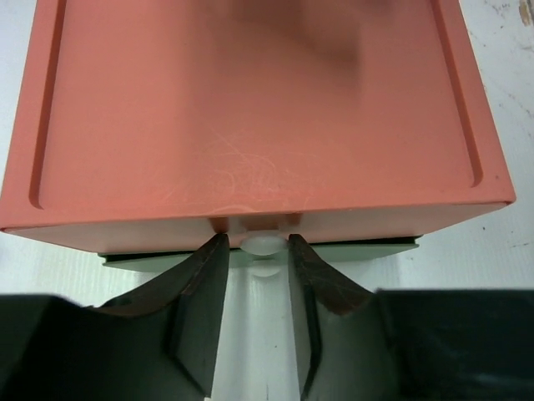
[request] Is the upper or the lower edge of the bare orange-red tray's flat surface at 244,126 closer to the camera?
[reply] The lower edge
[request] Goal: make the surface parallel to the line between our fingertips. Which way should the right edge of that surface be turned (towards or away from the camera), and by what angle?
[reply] Turn it 3° towards the camera
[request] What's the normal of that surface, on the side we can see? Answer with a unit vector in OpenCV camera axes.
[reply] [0.04, -0.29, -0.96]
